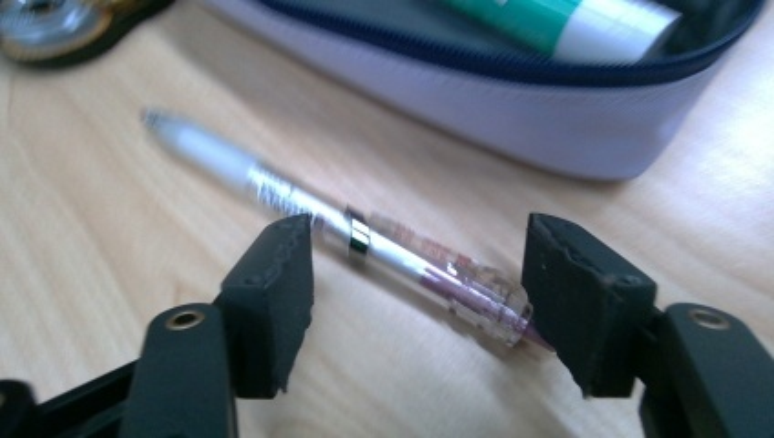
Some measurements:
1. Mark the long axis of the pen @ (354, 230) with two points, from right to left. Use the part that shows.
(554, 334) and (140, 120)
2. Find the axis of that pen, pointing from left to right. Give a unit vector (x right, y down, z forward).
(0.86, 0.43, -0.27)
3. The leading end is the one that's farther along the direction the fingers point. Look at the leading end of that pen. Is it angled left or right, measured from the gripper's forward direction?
Left.
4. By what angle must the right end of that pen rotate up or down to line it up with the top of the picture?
Turn it 27° up.
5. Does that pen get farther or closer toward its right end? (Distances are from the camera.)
Closer.
